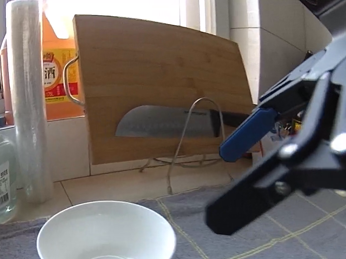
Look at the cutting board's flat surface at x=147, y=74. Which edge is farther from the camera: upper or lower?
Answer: upper
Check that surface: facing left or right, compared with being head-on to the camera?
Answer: right
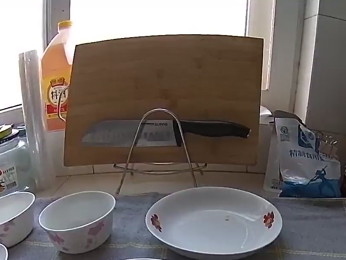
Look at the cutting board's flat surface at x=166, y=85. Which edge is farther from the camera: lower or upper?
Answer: upper
